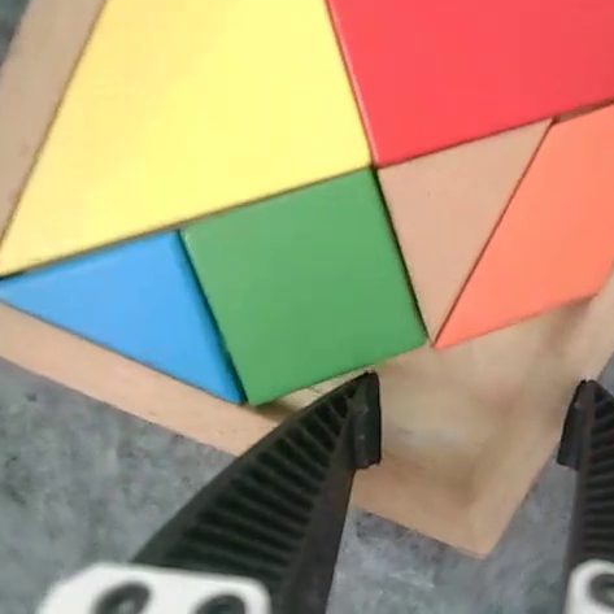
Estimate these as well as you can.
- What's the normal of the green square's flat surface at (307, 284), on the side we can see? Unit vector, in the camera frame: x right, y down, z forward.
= x=-0.04, y=0.23, z=-0.97
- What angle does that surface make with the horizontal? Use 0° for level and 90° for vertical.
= 1 deg
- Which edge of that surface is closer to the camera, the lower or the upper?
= Upper
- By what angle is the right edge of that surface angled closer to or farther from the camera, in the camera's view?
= 3 deg closer
